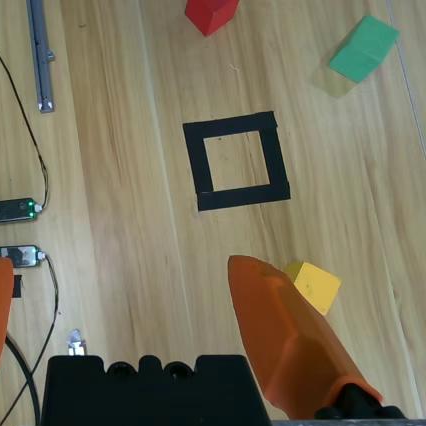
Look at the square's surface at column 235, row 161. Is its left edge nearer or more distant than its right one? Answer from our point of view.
nearer
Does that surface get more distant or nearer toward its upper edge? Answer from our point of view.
more distant
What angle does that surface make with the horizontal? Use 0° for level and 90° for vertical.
0°
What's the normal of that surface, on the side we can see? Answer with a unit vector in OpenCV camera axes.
x=0.22, y=-0.20, z=-0.95
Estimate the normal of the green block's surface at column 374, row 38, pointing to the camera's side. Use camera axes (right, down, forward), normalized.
x=0.22, y=-0.17, z=-0.96
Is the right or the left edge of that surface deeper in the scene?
right
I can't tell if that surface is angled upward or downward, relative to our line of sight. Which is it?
up
